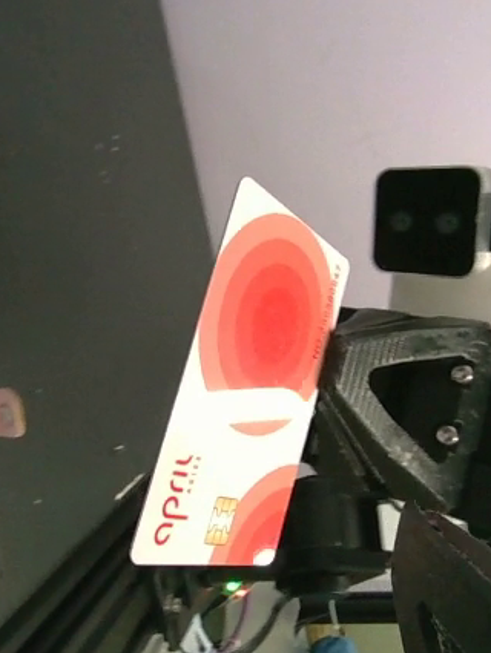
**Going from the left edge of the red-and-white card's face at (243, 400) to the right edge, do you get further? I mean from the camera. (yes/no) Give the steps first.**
Normal (right, down, forward): x=0.71, y=0.09, z=-0.69
Result: Yes.

